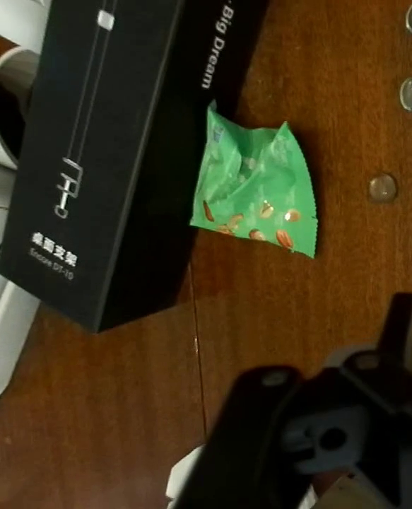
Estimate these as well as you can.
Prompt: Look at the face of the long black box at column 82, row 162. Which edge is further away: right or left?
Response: The left edge.

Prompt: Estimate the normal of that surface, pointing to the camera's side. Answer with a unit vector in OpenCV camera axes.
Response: [-0.67, 0.17, -0.72]

